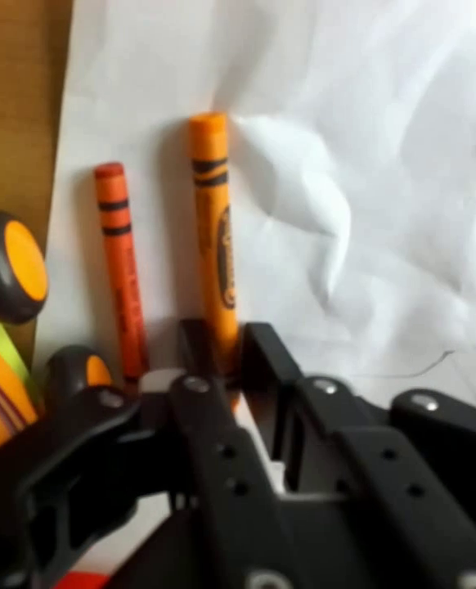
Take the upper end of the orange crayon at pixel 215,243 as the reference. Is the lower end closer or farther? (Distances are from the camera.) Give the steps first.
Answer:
Ends: lower 224,370; upper 206,113
Axis, upper to lower (right, down, forward): x=0.05, y=0.89, z=0.46
Result: farther
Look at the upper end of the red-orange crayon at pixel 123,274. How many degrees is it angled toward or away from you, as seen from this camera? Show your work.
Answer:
Ends: upper 108,163; lower 138,383
Axis, lower to upper (right, down, forward): x=-0.03, y=-0.89, z=-0.46
Result: toward me by 26°
